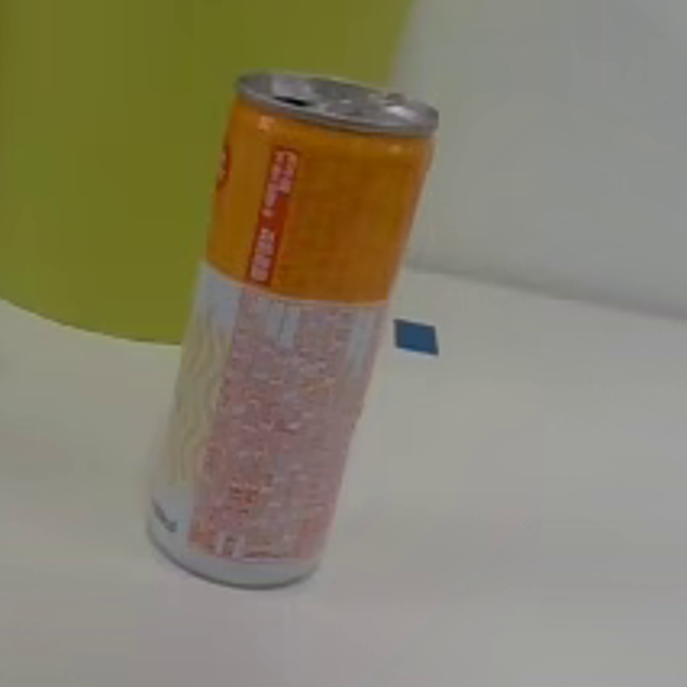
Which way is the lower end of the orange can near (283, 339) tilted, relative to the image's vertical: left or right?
left
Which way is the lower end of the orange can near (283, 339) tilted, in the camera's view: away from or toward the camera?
away
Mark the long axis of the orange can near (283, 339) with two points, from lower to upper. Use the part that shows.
(221, 581) and (347, 82)
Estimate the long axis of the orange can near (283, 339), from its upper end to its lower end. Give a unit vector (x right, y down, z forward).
(-0.24, 0.90, 0.36)
